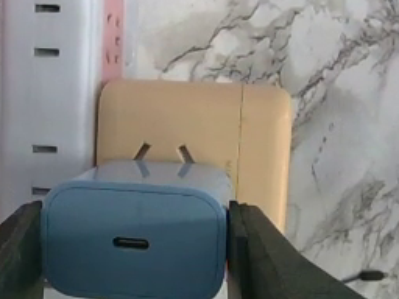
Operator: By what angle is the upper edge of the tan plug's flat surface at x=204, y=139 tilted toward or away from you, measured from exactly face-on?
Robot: toward me by 2°
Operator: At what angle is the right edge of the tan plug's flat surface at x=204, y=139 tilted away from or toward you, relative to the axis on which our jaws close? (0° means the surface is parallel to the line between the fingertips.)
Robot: toward me by 6°
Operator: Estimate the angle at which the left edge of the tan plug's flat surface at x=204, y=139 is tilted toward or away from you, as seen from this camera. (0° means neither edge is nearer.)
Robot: away from me by 2°
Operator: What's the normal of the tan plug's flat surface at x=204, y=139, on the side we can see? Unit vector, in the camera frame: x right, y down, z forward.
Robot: [-0.05, 0.05, -1.00]
